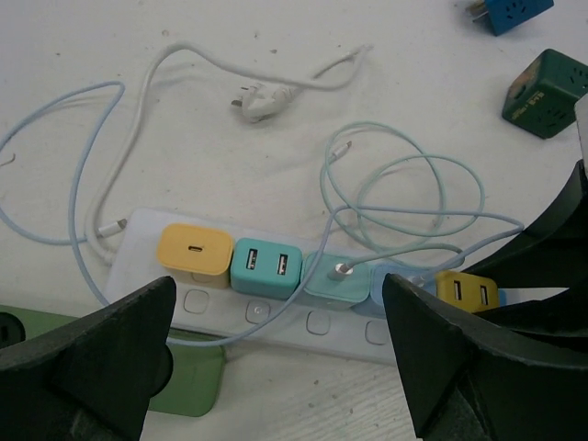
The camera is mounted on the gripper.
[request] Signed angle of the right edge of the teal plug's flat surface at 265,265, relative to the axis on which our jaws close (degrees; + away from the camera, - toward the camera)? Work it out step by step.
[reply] Normal (right, down, forward): x=0.07, y=-0.38, z=-0.92
Line between the fingertips: x=1.00, y=0.00, z=0.00
Result: 4
